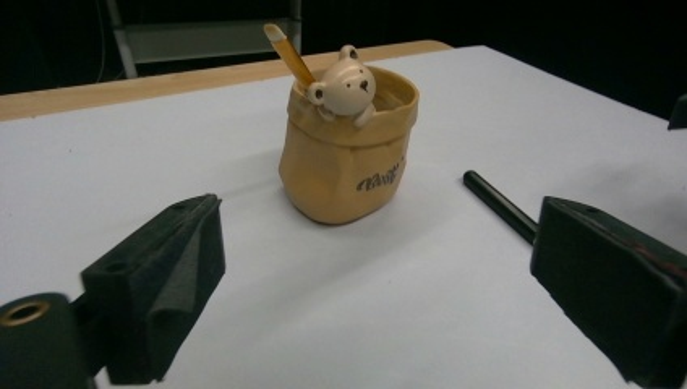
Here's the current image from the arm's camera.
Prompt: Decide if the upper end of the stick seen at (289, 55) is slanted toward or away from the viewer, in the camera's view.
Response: toward

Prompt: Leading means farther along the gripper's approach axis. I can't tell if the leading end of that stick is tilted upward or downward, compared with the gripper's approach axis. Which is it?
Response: down

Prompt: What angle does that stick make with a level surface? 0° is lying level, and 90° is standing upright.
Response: 49 degrees

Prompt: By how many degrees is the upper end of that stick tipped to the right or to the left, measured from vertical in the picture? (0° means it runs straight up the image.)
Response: 35 degrees left

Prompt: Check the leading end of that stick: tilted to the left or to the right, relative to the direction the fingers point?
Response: right

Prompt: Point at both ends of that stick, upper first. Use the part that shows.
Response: (267, 23) and (309, 84)

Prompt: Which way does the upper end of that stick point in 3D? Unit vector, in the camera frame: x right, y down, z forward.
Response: x=-0.27, y=-0.24, z=-0.93

